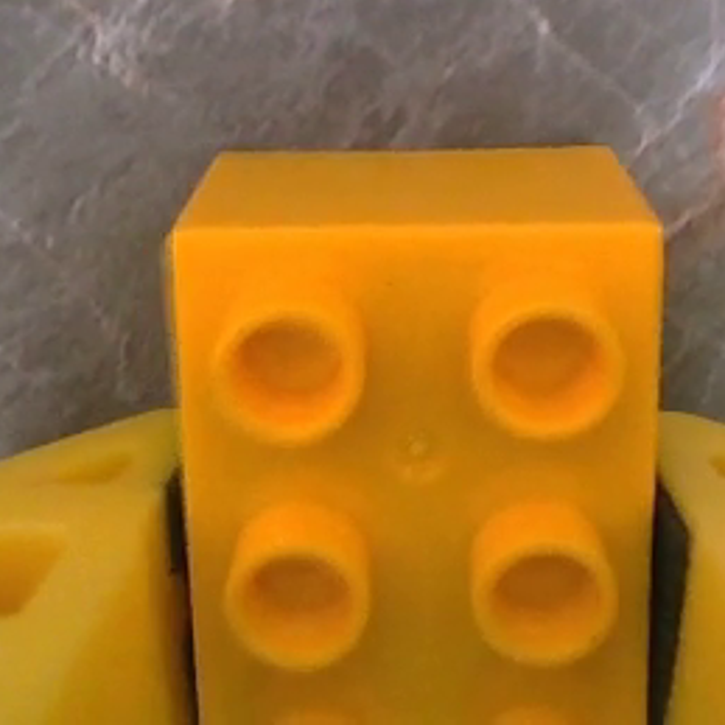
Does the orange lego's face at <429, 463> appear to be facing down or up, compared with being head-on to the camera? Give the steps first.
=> Normal (right, down, forward): [-0.06, 0.39, -0.92]
Result: Down.
